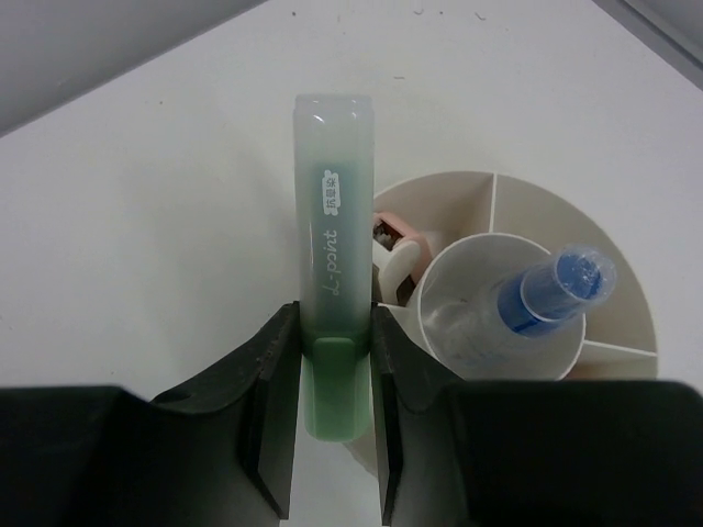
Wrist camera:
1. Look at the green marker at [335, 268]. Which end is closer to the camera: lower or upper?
Upper
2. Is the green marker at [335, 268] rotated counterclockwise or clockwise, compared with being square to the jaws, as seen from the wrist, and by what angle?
2° CW
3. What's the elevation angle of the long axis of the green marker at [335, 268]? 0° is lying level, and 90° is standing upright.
37°
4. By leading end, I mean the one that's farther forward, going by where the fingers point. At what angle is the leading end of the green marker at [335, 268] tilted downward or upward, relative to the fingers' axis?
57° up
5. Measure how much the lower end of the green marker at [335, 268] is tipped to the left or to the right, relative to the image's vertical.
1° left
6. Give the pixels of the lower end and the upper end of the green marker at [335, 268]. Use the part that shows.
[333, 442] and [337, 94]
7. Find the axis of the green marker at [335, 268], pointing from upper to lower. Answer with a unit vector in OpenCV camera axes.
(-0.02, 0.96, 0.28)
